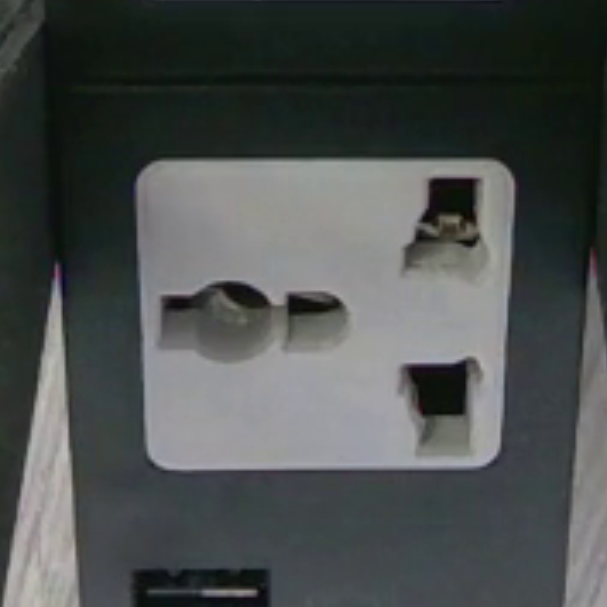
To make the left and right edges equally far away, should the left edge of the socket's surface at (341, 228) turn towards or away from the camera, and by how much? turn it 2 degrees away from the camera
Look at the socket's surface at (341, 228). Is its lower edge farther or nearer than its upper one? farther
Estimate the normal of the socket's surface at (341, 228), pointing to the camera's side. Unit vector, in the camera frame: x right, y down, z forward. [0.01, 0.58, -0.81]
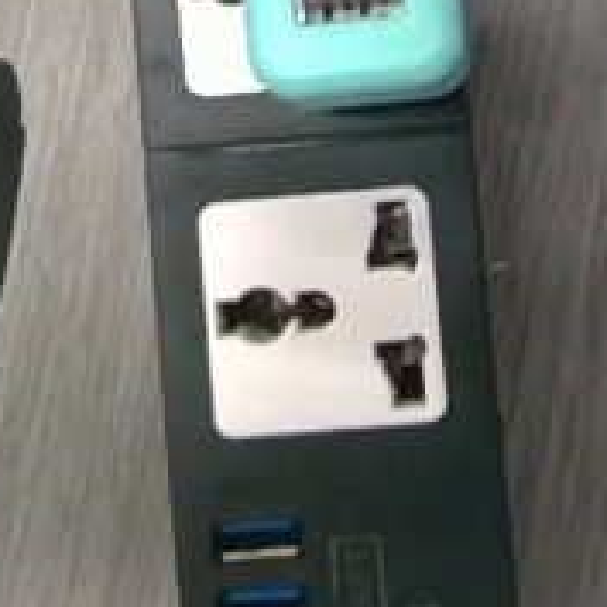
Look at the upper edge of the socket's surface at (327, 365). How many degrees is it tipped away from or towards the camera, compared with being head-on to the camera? 11 degrees towards the camera
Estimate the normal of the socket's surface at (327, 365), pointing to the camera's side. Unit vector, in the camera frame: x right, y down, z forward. [-0.06, 0.15, -0.99]
